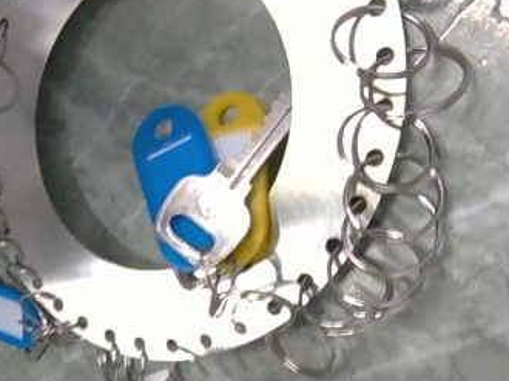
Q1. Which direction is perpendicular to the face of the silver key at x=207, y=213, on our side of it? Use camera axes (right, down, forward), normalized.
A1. x=-0.22, y=-0.27, z=-0.94

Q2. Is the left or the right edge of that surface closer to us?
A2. the right edge

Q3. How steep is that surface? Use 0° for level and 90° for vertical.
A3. 19 deg

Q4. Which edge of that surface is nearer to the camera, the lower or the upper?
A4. the lower edge

